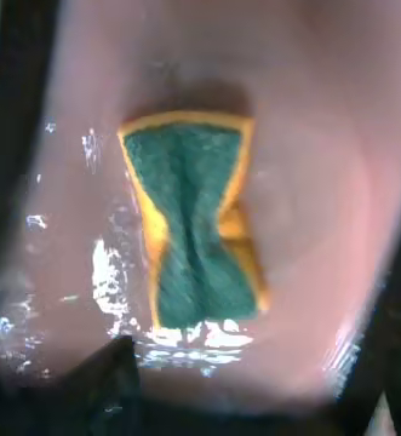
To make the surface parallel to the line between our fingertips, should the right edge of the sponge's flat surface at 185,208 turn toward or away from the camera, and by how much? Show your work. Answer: Normal (right, down, forward): x=-0.12, y=0.30, z=-0.95
Line between the fingertips: x=0.99, y=0.01, z=-0.15
Result: turn it 2° toward the camera
